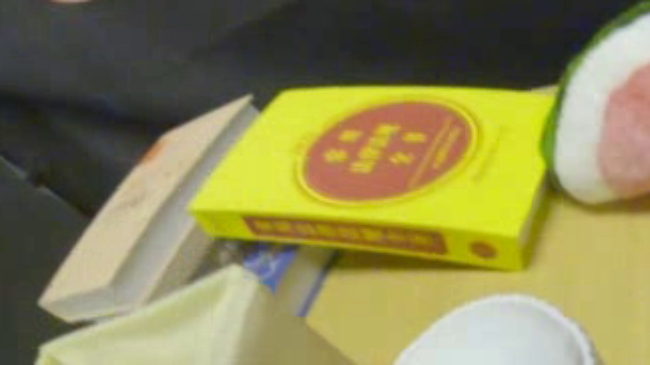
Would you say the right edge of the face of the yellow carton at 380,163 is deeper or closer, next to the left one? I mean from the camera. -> Closer
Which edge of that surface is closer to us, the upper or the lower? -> Lower
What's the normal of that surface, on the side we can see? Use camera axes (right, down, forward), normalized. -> [-0.33, -0.69, -0.64]
